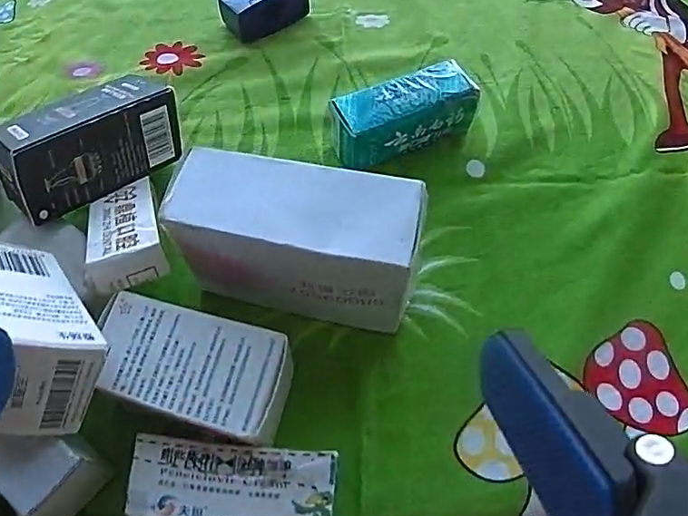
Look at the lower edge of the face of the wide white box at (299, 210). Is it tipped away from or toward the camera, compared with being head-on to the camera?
Toward the camera.

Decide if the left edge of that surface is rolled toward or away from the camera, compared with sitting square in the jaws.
Away from the camera.

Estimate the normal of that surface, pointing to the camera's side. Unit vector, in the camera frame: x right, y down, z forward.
x=-0.01, y=-0.45, z=-0.89

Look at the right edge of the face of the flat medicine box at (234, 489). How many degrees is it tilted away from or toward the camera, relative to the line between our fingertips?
Toward the camera by 8 deg.

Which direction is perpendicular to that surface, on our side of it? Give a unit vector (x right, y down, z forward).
x=0.01, y=-0.43, z=-0.90

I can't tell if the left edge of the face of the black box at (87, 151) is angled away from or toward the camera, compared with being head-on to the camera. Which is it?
Toward the camera.

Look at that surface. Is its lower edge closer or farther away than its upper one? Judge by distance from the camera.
Farther away.

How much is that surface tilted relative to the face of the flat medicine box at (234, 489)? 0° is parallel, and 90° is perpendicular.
71 deg.

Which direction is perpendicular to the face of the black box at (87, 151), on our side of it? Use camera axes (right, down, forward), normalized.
x=0.75, y=0.39, z=-0.54

